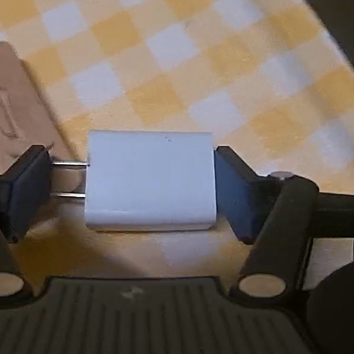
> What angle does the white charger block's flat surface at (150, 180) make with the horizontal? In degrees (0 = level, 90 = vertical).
8 degrees
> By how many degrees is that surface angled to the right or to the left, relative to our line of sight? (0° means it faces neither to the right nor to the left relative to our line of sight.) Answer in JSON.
{"direction": "right", "degrees": 6}
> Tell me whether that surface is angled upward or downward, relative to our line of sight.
Up
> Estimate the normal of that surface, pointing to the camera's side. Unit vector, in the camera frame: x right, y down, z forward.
(0.15, -0.22, -0.96)
